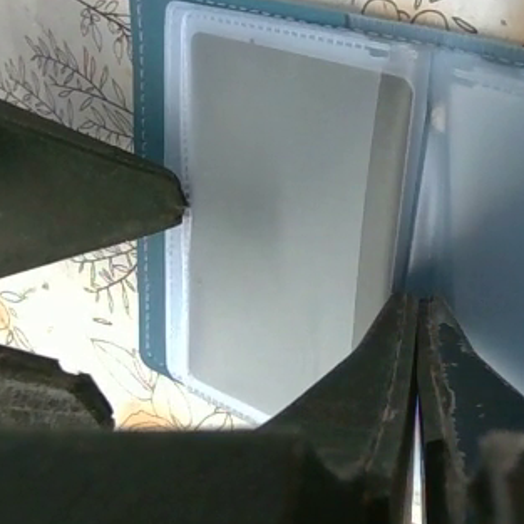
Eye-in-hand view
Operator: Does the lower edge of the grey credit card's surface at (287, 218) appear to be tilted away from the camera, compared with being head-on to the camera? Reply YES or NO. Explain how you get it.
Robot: Normal (right, down, forward): x=-0.63, y=0.33, z=-0.71
Result: YES
